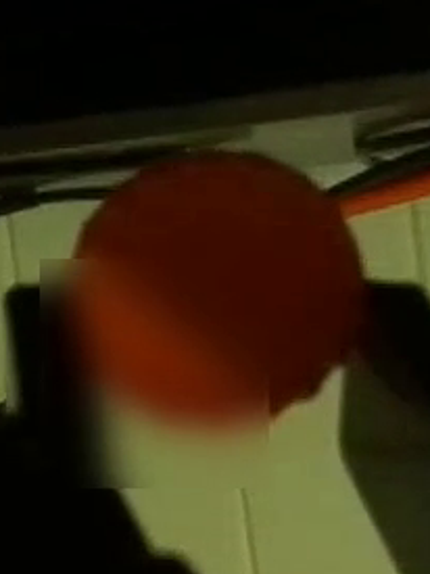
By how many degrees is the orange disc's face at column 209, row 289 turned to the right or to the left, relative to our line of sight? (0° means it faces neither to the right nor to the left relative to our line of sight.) right by 7 degrees
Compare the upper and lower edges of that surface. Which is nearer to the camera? lower
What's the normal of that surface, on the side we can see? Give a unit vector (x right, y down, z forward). (0.12, -0.15, -0.98)
